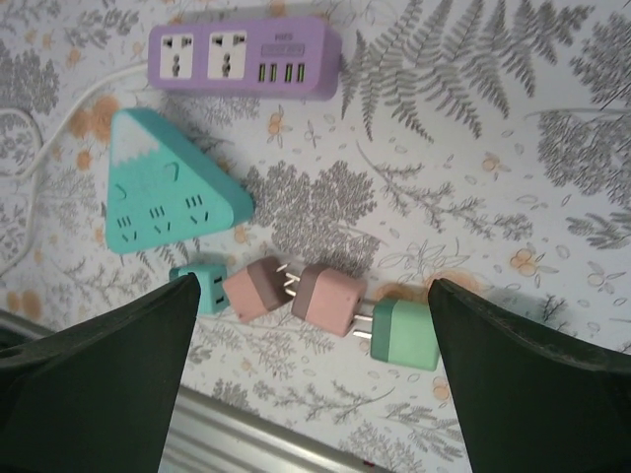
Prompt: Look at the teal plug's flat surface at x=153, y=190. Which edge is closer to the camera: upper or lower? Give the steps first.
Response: Normal (right, down, forward): (-0.36, 0.30, -0.88)
Result: upper

